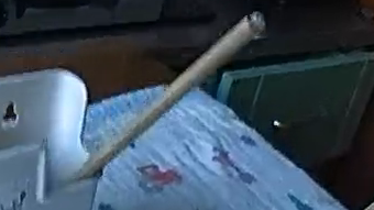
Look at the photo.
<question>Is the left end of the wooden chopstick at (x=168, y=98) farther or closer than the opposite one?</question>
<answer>farther</answer>
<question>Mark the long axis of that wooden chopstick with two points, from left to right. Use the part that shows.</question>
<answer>(x=73, y=181) and (x=262, y=15)</answer>
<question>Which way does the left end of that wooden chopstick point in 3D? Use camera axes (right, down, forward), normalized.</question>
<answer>x=-0.67, y=0.57, z=0.46</answer>
